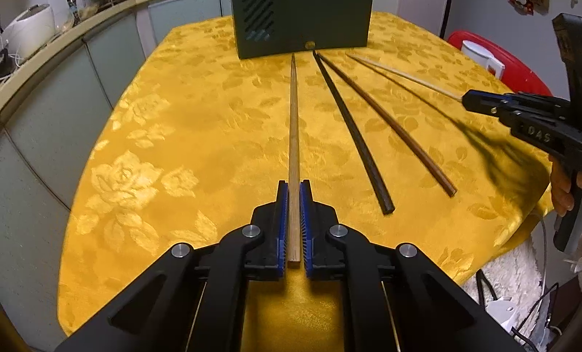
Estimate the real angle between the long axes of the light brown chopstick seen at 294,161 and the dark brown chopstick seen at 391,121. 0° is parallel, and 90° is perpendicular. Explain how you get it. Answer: Ends: lower 294,268; upper 293,55
Axis, upper to lower (right, down, forward): (-0.01, 0.75, -0.66)
Other ends: upper 318,54; lower 454,194
Other axis, lower to upper: (-0.34, -0.76, 0.56)
Result: 21 deg
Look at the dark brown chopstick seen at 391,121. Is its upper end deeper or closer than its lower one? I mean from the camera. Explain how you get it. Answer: Ends: upper 318,54; lower 454,194
Axis, lower to upper (right, down, forward): (-0.34, -0.76, 0.56)
Result: deeper
